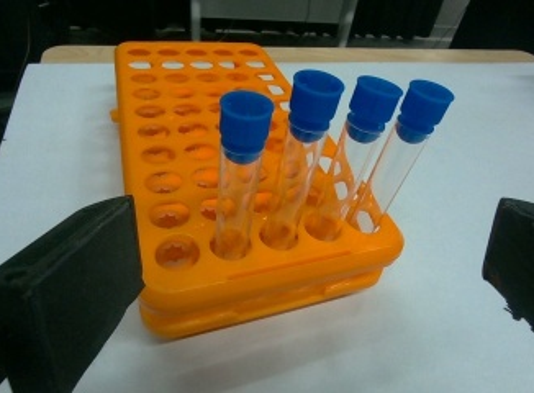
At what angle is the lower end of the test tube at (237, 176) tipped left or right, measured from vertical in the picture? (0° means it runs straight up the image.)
Left by 7 degrees.
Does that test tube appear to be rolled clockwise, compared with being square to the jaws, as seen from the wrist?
Yes.
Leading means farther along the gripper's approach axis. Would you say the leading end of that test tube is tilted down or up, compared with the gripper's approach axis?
Down.
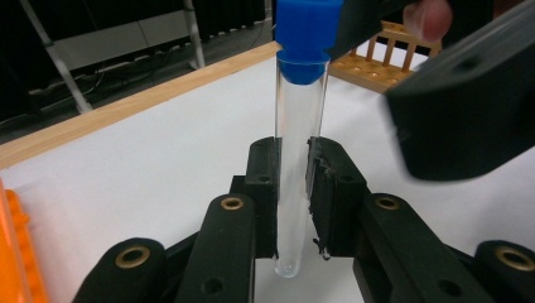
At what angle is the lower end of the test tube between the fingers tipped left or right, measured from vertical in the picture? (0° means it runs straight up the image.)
Left by 4 degrees.
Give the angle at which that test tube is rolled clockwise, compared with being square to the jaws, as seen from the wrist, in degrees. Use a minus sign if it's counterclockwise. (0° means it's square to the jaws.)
0
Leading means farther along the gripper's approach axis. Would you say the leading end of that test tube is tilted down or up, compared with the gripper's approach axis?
Down.
